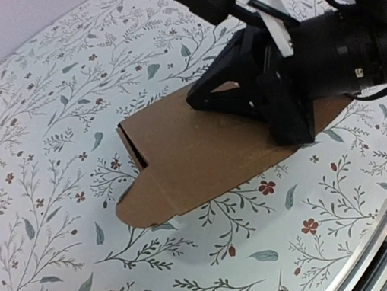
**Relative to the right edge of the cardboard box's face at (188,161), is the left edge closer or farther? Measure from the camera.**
Farther

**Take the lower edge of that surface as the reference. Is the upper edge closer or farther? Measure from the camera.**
Farther

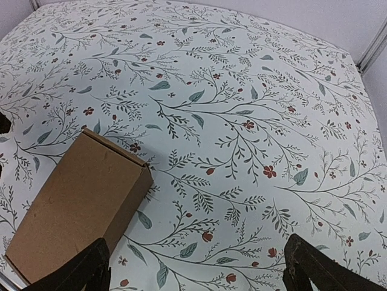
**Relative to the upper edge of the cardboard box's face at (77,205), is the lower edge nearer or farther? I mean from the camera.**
Nearer

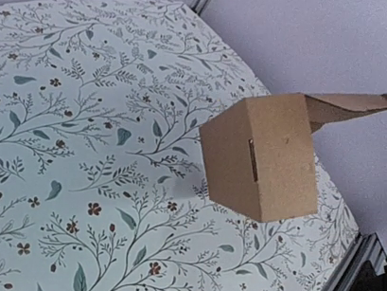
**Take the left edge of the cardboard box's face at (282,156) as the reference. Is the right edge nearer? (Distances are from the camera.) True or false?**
False

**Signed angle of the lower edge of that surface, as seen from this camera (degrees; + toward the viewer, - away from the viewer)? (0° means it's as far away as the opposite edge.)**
0

